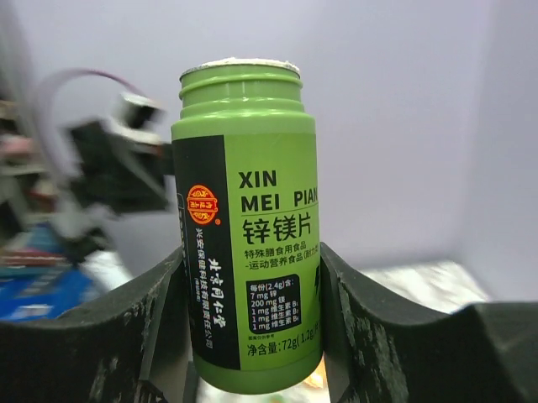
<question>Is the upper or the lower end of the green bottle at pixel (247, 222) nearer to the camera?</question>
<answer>the upper end</answer>
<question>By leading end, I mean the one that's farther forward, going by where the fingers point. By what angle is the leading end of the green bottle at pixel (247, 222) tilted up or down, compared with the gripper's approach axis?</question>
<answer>47° up</answer>
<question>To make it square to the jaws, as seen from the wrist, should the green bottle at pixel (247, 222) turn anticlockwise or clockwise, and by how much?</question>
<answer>turn it 7° clockwise</answer>
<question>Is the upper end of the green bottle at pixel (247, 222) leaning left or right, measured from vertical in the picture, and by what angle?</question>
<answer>6° left</answer>
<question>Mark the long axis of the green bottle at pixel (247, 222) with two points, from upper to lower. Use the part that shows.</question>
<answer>(230, 59) and (265, 393)</answer>
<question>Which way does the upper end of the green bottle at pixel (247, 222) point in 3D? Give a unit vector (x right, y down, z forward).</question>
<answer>(-0.10, -0.99, -0.12)</answer>
